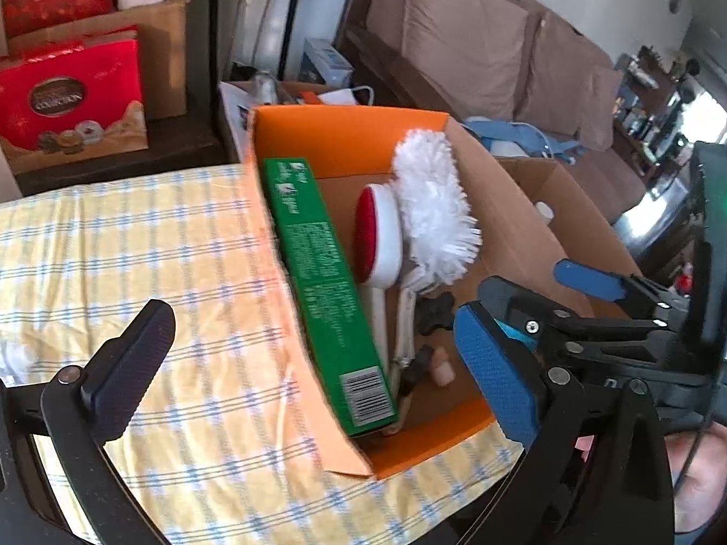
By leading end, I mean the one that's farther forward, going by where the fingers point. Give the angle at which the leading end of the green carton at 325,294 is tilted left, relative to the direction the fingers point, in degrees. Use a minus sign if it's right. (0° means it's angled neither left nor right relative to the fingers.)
19

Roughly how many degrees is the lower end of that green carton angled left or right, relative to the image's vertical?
18° right

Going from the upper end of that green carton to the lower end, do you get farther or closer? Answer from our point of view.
closer

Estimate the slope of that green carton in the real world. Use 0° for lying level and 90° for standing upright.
0°

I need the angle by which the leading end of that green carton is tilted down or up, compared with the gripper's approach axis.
36° up

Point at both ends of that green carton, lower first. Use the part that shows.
371,432 and 280,153

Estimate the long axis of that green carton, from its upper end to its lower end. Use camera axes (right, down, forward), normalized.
(0.34, 0.85, -0.40)

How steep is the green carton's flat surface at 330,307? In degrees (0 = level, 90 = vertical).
1°

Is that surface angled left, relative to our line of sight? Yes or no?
no

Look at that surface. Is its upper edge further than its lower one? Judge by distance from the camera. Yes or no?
yes

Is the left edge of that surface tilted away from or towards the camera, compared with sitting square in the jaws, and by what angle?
11° towards

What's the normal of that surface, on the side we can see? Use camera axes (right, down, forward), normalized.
(0.32, -0.50, -0.81)

